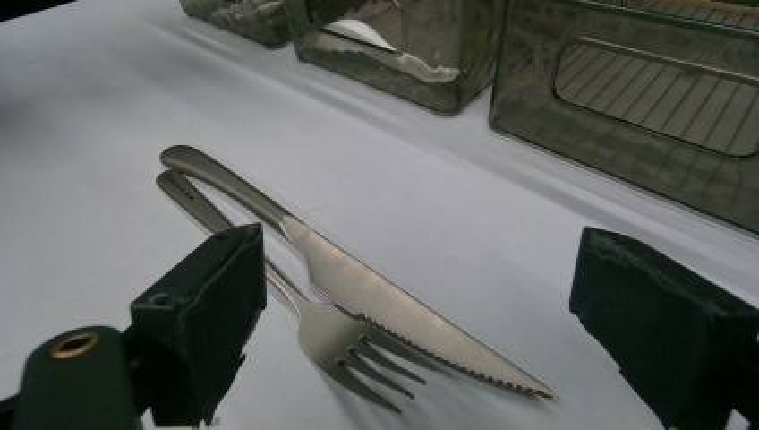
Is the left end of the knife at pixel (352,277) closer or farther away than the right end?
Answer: Farther away.
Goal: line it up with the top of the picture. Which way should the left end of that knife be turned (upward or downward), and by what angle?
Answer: Turn it 37° down.
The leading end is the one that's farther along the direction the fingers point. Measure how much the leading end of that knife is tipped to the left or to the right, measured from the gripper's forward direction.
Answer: 51° left.
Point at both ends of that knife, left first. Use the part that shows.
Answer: (173,141) and (540,418)
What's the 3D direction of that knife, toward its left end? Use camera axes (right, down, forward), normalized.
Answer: x=-0.74, y=-0.46, z=0.49
